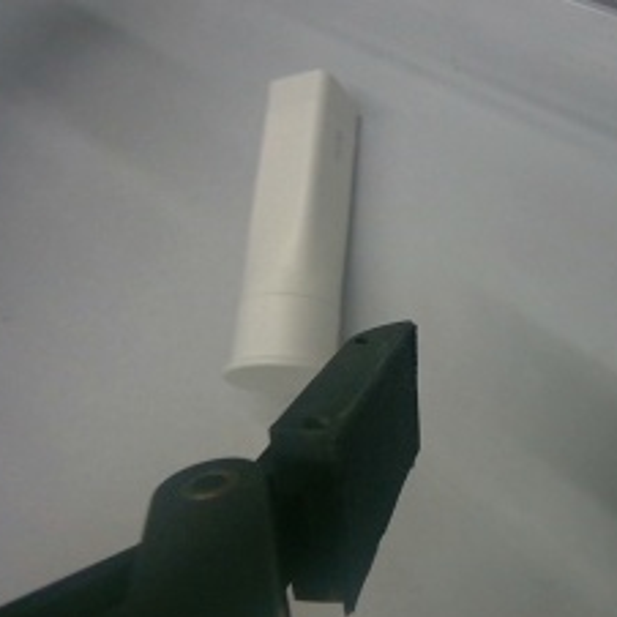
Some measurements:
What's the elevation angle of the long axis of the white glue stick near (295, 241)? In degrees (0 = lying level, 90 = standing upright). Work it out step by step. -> Ends: upper (321, 71); lower (272, 404)
Axis, lower to upper (right, down, forward): x=0.12, y=-0.91, z=0.40
Up: x=-0.58, y=-0.33, z=-0.74
Result: 3°
